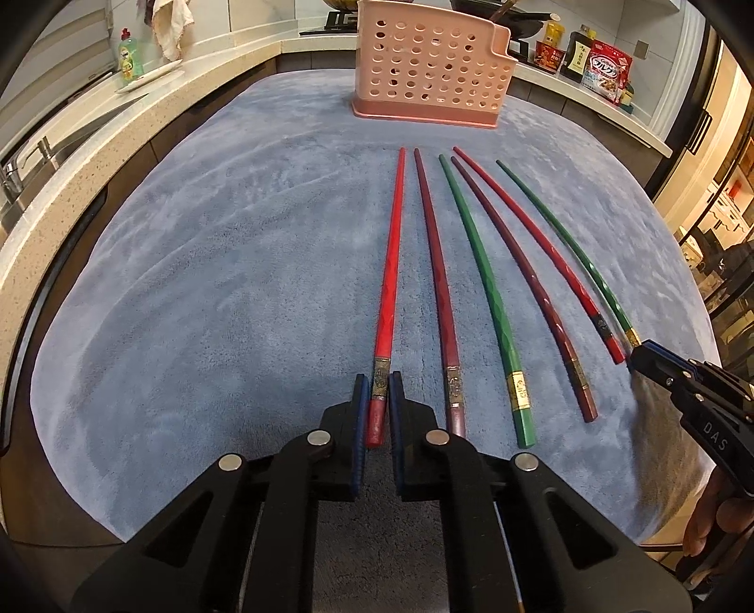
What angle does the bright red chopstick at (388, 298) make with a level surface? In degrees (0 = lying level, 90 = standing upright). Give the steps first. Ends: upper (402, 148); lower (372, 448)
Axis, lower to upper (right, down, forward): (0.10, -0.86, 0.50)
Up: (0.08, -0.50, -0.86)
Result: 1 degree
